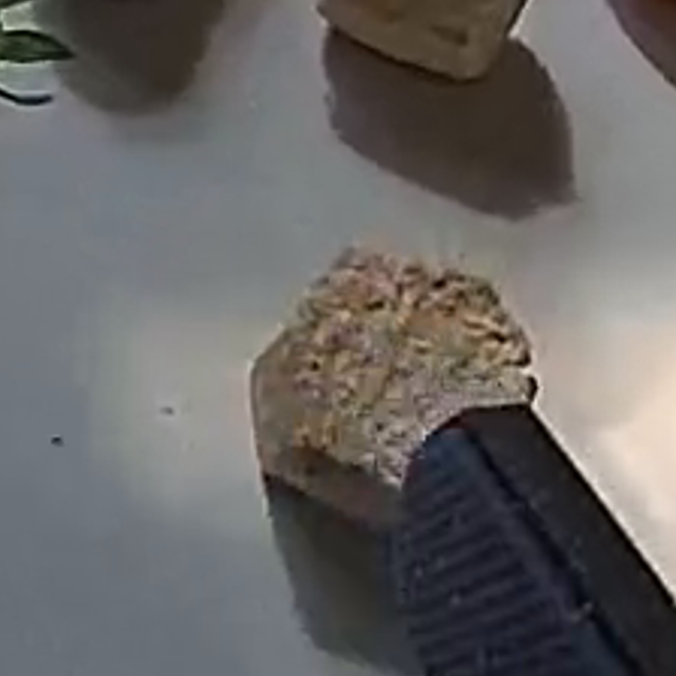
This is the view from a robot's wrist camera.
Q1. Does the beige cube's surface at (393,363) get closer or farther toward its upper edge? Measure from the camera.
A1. farther

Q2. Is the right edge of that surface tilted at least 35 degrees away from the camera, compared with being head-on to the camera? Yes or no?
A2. no

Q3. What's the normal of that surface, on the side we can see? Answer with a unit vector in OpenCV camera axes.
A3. (0.22, -0.44, -0.87)

